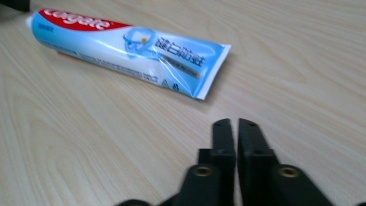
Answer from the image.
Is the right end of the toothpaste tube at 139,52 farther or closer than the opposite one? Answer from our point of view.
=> Closer
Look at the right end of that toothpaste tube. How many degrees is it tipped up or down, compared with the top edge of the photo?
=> 16 degrees down
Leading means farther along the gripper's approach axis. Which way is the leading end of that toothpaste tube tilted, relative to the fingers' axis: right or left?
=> Left
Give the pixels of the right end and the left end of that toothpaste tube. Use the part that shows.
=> 222,75 and 27,20
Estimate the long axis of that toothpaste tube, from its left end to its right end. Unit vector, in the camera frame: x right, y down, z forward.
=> [0.91, 0.28, -0.31]
